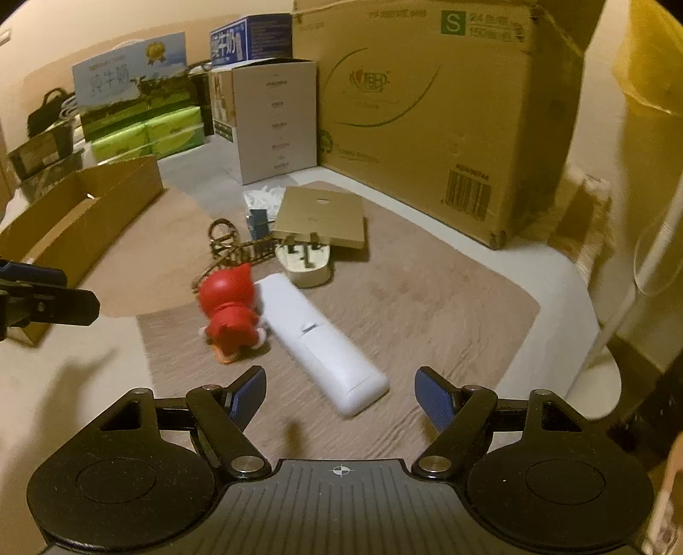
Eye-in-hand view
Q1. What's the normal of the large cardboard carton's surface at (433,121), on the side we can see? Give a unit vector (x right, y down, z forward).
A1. x=-0.76, y=0.41, z=-0.50

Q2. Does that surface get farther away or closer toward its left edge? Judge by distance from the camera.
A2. farther away

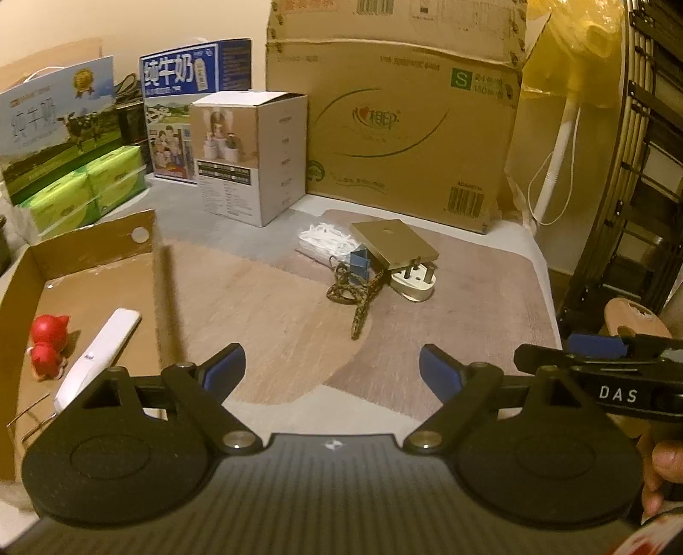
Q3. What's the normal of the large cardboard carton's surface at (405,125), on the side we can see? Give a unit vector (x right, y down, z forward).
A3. x=-0.33, y=0.59, z=-0.74

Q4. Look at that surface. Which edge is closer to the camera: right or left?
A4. right

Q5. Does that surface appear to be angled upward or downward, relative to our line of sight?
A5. down

